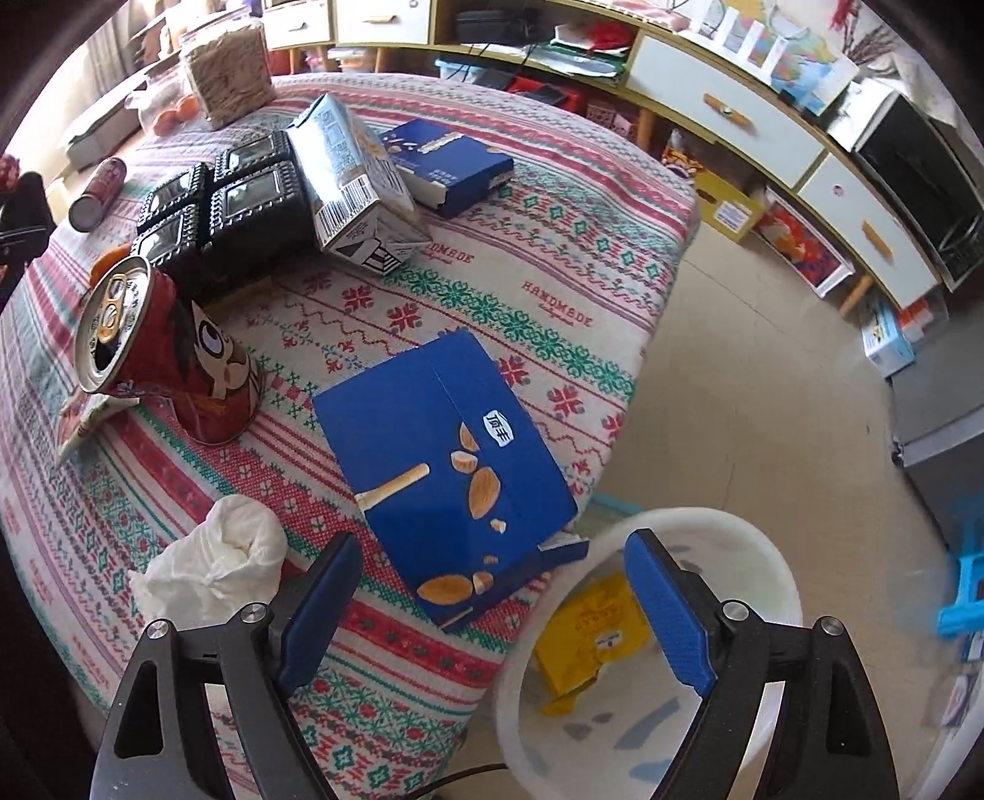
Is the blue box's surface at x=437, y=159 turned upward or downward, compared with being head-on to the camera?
up
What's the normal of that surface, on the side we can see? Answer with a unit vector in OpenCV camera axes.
[0.10, -0.39, -0.91]
